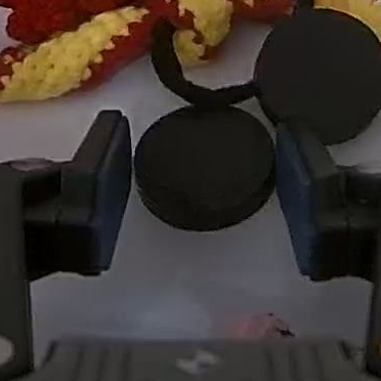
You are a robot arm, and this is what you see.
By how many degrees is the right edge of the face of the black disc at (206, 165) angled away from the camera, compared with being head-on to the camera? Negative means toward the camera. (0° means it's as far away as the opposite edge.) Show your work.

Normal (right, down, forward): [-0.17, -0.46, -0.87]
Result: -10

